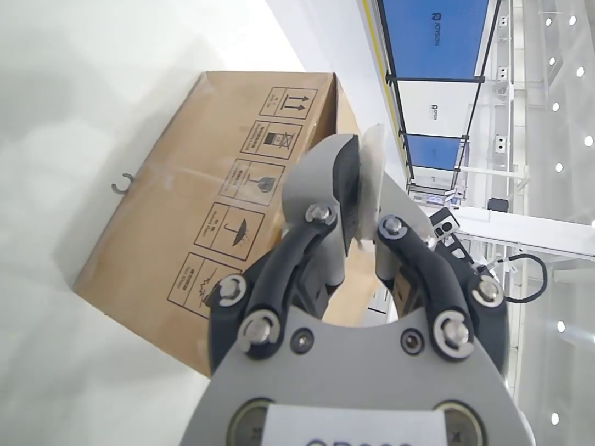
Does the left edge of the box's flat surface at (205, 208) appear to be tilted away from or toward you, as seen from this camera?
away
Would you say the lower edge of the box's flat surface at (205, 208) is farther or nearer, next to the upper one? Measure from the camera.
nearer
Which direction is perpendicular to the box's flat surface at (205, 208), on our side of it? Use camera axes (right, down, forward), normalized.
(-0.43, -0.26, -0.87)
